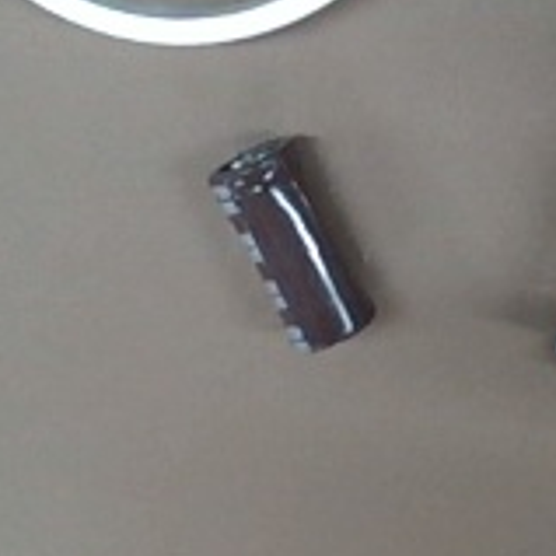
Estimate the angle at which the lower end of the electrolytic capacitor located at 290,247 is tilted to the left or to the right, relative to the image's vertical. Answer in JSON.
{"direction": "right", "degrees": 29}
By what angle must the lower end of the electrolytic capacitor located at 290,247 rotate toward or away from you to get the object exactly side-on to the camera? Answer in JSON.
{"turn": "toward", "degrees": 10}
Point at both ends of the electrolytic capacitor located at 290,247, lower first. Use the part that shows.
342,341 and 238,152
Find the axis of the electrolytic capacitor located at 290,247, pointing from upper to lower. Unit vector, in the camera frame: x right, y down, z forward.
[0.47, 0.86, 0.18]
